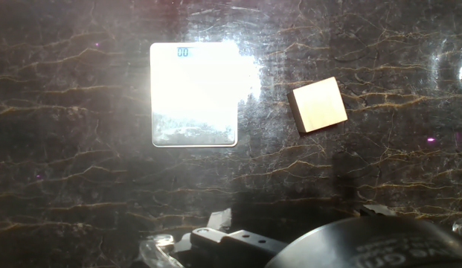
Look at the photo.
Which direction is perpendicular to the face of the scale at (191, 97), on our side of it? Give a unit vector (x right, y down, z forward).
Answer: [0.02, -0.04, -1.00]
